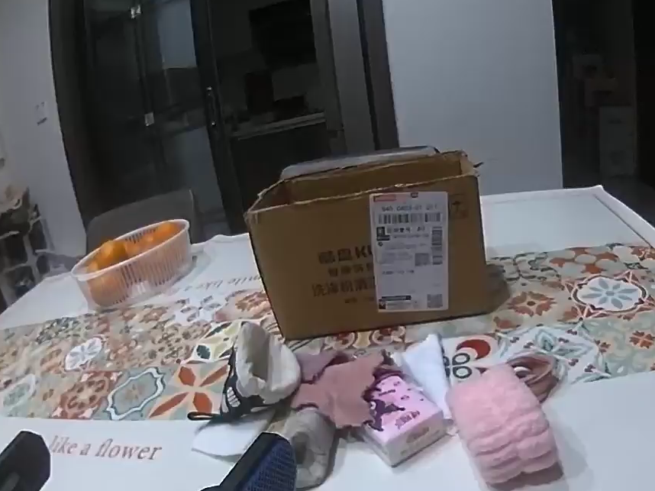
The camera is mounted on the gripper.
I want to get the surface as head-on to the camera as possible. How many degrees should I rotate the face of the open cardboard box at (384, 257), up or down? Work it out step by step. Normal (right, down, forward): [-0.16, 0.37, -0.91]
Result: turn it 24° up
